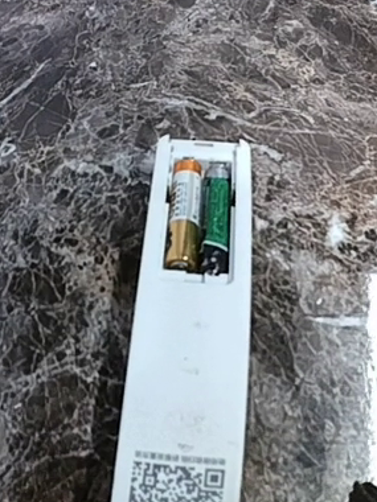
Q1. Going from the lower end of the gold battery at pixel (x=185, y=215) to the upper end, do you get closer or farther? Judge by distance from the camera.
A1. Farther.

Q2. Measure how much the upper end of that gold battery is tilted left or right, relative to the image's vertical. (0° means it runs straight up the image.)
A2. 3° right.

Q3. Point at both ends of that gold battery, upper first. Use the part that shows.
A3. (x=188, y=158) and (x=182, y=271)

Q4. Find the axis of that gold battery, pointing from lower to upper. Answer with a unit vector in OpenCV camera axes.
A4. x=0.04, y=-0.87, z=0.49

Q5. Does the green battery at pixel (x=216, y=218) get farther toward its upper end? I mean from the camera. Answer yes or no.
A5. Yes.

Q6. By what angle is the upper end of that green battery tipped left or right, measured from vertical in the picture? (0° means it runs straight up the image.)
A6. 2° right.

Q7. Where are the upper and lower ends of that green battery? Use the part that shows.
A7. (x=217, y=162) and (x=214, y=274)

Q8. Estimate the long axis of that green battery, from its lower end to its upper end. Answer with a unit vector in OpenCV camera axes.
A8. x=0.06, y=-0.88, z=0.48

